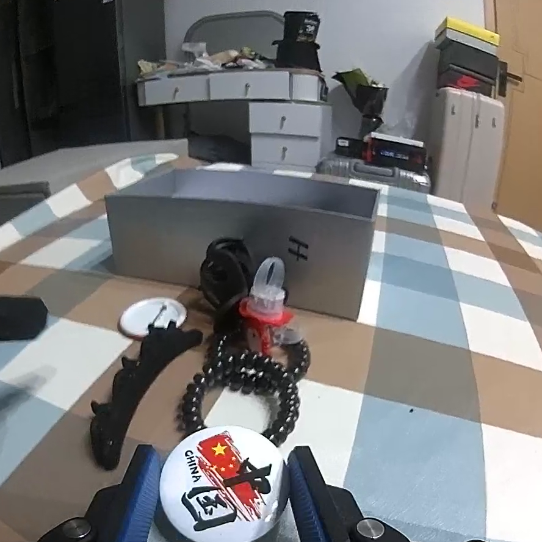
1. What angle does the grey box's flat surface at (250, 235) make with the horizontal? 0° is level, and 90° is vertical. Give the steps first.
Normal (right, down, forward): x=-0.31, y=0.39, z=-0.87
Up: x=0.04, y=-0.90, z=-0.44
Result: 89 degrees
